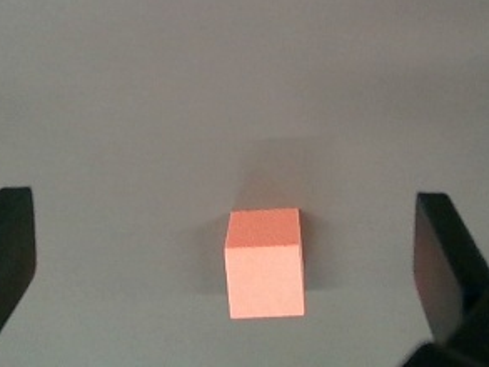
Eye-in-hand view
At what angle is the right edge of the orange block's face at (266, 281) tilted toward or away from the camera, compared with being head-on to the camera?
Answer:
toward by 2°
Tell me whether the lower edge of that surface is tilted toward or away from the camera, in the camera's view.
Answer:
away
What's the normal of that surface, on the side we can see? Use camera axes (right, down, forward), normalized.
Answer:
x=-0.06, y=0.44, z=-0.90
